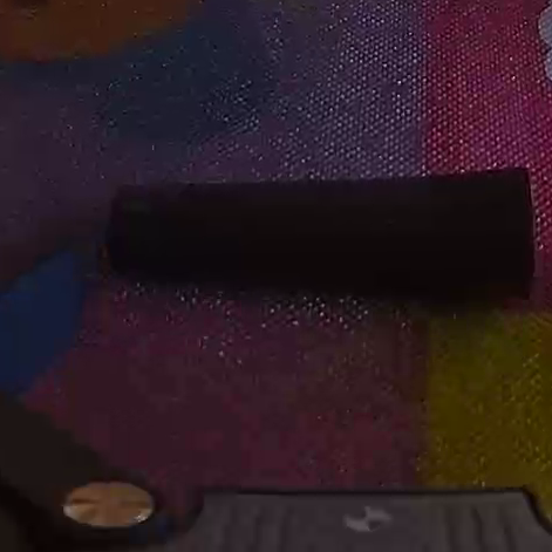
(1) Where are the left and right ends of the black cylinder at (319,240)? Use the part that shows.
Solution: (105,229) and (534,241)
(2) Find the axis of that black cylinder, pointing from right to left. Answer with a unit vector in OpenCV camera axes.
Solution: (-0.97, -0.04, 0.23)
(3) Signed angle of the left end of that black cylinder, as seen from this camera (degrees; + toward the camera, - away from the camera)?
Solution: -11
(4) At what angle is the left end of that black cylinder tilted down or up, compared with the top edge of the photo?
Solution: 2° up
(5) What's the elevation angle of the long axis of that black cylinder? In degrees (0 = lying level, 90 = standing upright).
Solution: 5°
